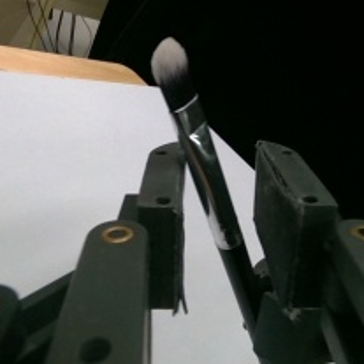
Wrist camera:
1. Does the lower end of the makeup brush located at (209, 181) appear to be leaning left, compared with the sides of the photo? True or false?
false
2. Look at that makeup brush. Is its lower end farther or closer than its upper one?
farther
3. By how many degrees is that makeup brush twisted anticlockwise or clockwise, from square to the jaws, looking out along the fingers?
anticlockwise by 18°
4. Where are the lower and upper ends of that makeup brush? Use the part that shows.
(260, 332) and (161, 39)
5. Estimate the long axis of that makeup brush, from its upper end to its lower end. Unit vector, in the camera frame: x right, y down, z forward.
x=0.31, y=0.84, z=0.44
